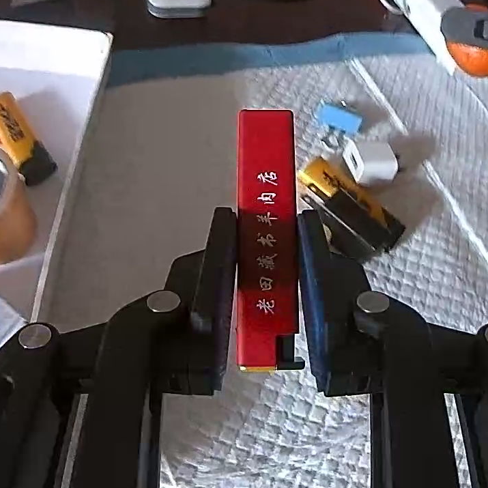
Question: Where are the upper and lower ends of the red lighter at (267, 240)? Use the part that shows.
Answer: (264, 109) and (270, 371)

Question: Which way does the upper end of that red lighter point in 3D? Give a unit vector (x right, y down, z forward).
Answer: x=-0.01, y=-0.98, z=0.21

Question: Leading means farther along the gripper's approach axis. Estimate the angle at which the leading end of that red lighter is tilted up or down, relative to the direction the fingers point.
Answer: 46° up.

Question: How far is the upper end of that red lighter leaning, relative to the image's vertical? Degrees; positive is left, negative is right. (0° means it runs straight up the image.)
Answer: 1

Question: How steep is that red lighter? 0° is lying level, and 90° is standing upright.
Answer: 14°.

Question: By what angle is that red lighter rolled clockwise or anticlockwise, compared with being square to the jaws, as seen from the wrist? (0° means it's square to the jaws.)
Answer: 2° anticlockwise.

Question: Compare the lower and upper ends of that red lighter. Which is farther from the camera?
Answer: The upper end.

